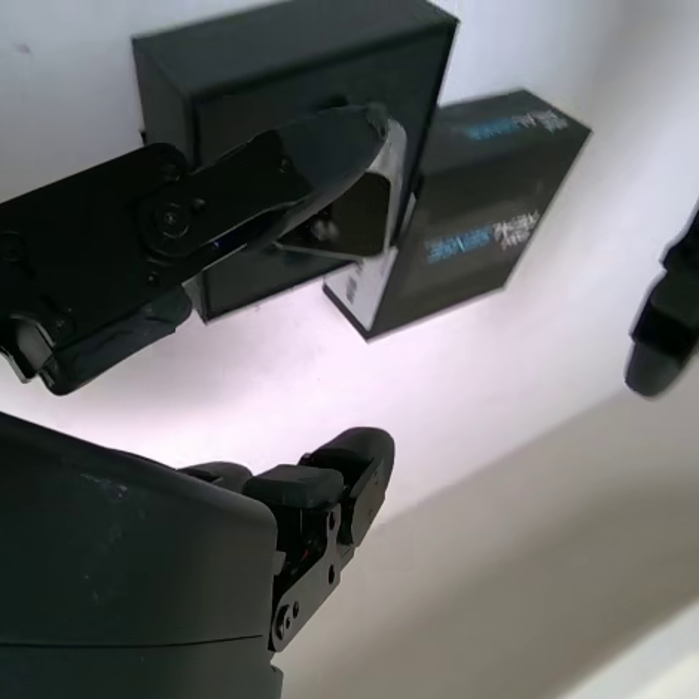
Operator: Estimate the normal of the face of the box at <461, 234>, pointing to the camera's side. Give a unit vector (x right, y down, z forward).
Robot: x=0.56, y=0.70, z=-0.45
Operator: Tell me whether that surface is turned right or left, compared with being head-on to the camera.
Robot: right
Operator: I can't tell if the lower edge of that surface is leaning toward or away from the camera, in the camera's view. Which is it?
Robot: away from the camera
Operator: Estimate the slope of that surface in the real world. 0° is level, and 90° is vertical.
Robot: 1°
